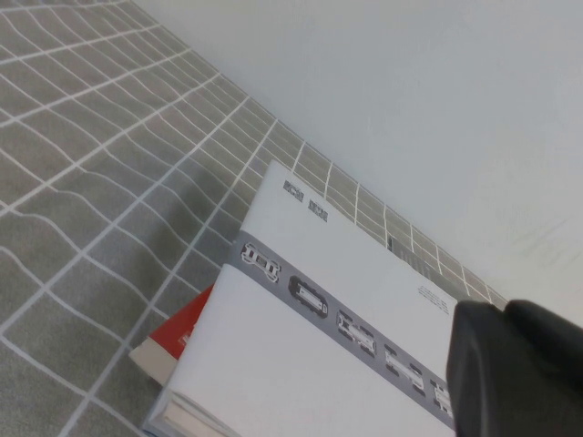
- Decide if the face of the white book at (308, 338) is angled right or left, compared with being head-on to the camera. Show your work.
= Normal (right, down, forward): [0.62, -0.69, -0.38]
Result: Right
